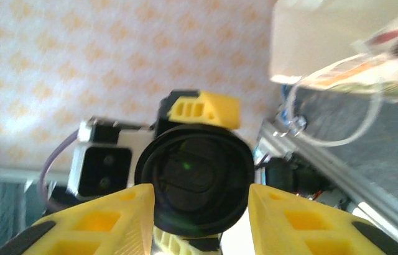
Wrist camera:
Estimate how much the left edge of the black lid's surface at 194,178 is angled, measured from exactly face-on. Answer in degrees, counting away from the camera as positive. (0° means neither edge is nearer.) -4
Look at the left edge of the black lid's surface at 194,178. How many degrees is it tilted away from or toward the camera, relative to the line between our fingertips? toward by 6 deg
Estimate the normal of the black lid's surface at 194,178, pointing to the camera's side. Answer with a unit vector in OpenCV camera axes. [0.09, 0.03, -1.00]
